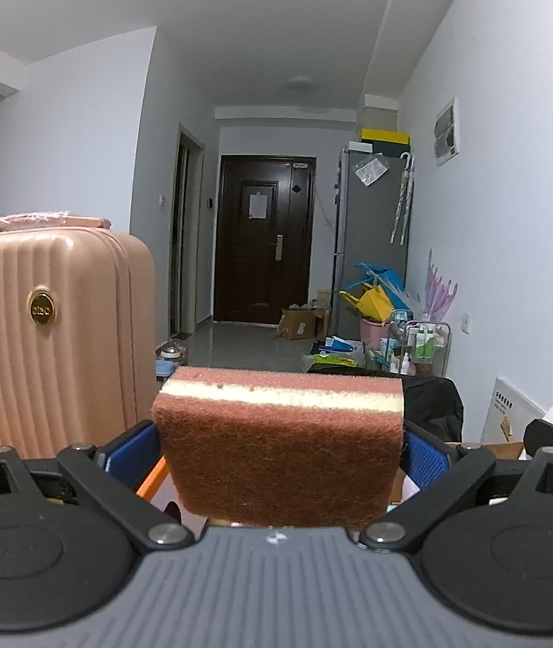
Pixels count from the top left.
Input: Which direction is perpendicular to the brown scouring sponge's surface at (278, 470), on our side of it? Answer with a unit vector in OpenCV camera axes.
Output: x=-0.20, y=0.35, z=-0.92
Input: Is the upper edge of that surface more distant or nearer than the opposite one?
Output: Nearer.
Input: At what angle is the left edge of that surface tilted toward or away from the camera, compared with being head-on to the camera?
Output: 15° away.
